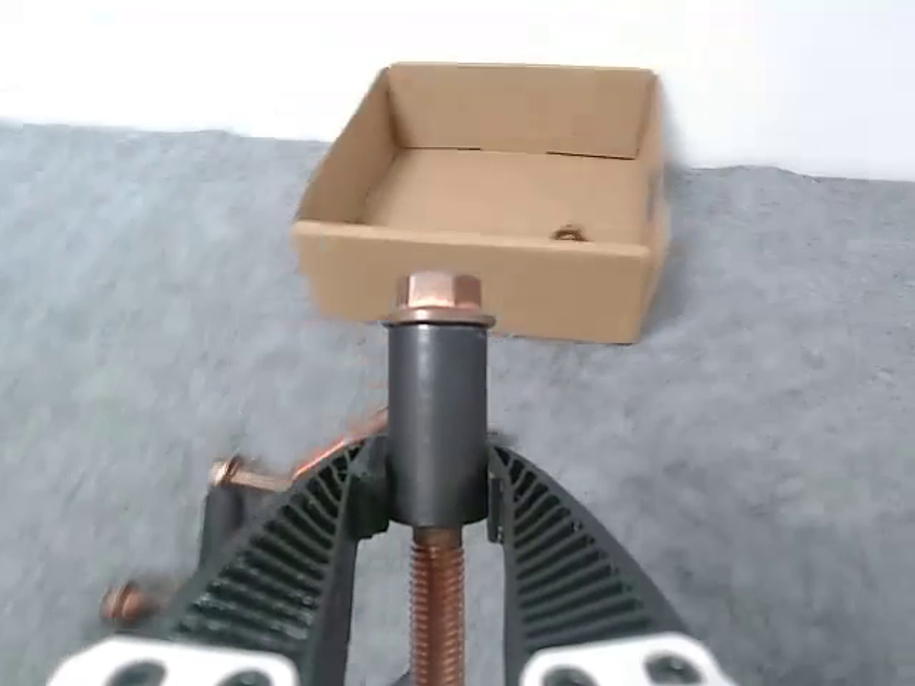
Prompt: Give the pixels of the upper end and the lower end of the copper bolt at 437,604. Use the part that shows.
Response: 437,529 and 436,685

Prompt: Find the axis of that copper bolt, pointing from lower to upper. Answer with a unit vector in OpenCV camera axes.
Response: x=0.01, y=-1.00, z=-0.03

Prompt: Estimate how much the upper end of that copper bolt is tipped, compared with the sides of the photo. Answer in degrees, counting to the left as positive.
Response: -1

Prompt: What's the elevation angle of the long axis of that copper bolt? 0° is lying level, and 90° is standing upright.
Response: 42°.

